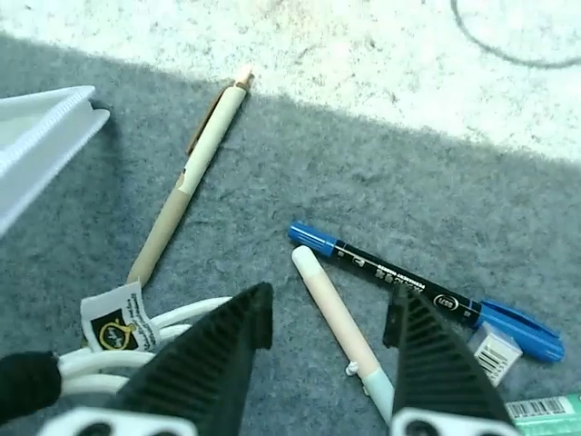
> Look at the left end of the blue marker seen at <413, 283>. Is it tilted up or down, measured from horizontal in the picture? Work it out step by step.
Ends: left <289, 228>; right <565, 350>
Result: Up
